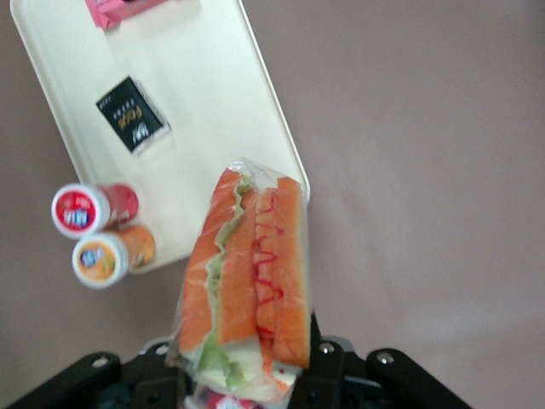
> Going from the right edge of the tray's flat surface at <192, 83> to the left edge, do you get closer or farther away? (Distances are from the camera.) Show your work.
Normal (right, down, forward): x=-0.10, y=0.10, z=-0.99
Result: farther away
